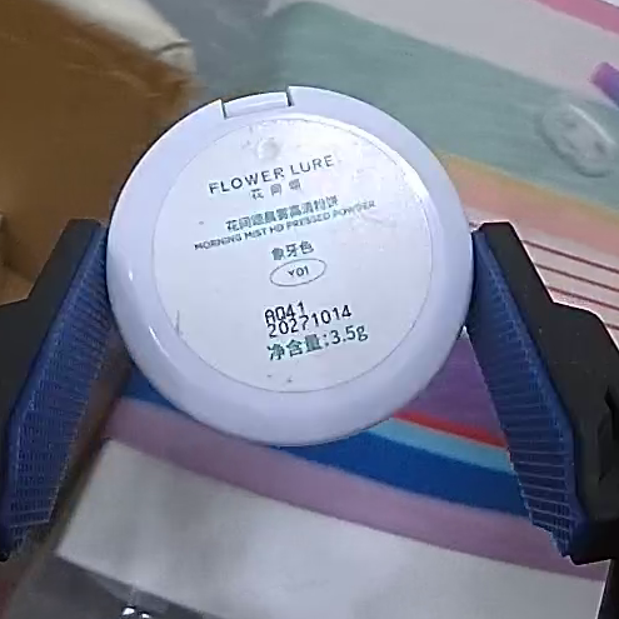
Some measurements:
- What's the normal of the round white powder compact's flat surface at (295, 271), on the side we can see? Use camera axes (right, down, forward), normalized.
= [0.07, -0.11, -0.99]
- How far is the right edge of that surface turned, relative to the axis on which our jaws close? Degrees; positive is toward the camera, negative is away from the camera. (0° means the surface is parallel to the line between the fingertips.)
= -1
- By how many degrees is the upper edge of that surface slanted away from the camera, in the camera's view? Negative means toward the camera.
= 9
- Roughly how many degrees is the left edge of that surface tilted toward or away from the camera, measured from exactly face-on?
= 3 degrees toward
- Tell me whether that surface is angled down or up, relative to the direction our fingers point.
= up
